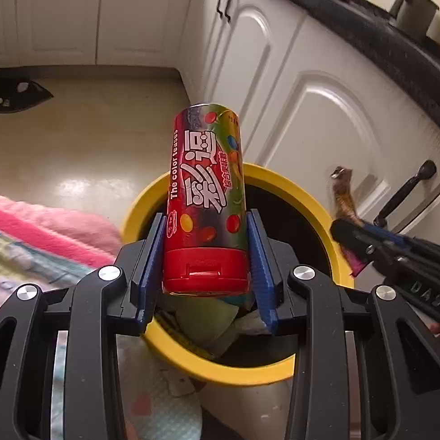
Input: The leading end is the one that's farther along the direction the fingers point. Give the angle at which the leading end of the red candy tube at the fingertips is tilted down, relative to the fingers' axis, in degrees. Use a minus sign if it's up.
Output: -41
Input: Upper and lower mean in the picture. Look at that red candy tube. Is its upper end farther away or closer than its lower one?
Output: Farther away.
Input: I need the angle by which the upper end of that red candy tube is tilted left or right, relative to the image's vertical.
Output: Right by 2°.
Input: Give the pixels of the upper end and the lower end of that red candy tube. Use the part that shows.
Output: (208, 104) and (203, 295)
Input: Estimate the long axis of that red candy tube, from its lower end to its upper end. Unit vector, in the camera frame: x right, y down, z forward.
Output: x=0.00, y=-0.94, z=0.35
